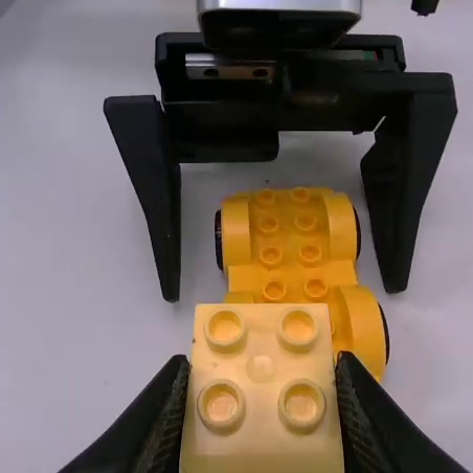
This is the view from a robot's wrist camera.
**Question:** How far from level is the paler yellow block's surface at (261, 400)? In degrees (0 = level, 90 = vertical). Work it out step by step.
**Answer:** Normal (right, down, forward): x=-0.07, y=-0.58, z=-0.81
Up: x=-0.05, y=-0.60, z=-0.80
Result: 1 degree

